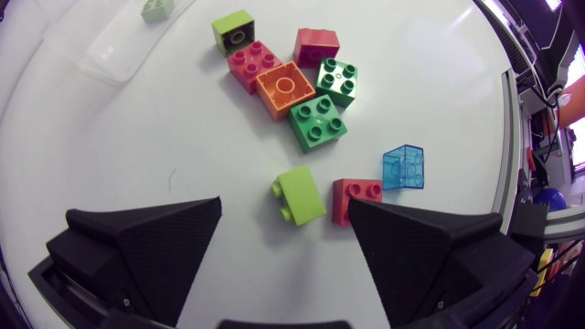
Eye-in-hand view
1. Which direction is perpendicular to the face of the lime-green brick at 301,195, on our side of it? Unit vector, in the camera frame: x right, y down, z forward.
(0.14, -0.17, -0.97)
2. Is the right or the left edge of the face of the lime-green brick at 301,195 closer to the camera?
Left
